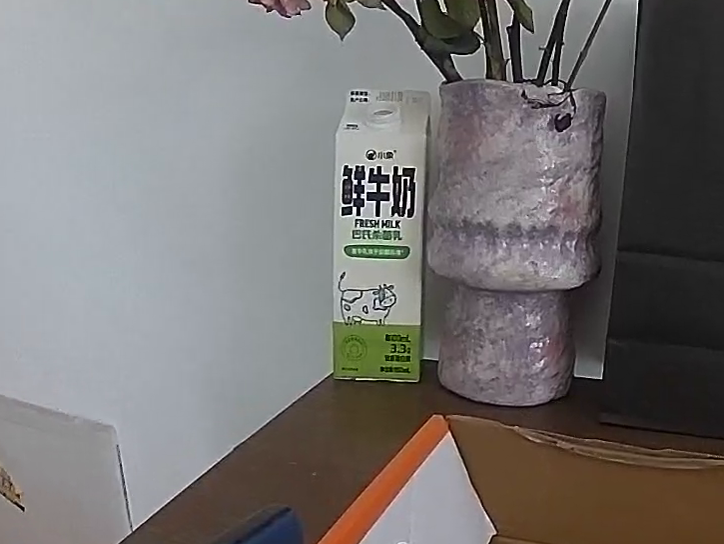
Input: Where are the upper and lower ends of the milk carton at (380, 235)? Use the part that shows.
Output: (384, 91) and (380, 381)
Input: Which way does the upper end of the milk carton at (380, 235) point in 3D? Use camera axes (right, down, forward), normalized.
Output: (0.00, -0.98, -0.18)
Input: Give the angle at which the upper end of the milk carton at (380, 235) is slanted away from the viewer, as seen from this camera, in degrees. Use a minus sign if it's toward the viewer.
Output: -8
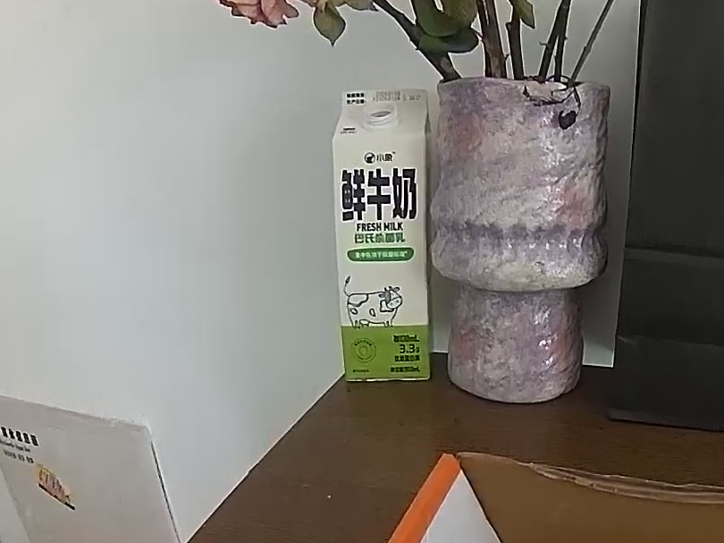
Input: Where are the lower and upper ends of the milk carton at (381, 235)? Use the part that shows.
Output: (392, 381) and (377, 90)
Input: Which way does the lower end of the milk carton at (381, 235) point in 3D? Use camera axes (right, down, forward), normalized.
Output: (0.08, 0.97, 0.23)
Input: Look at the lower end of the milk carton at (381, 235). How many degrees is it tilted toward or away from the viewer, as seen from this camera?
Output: 11 degrees away from the viewer.
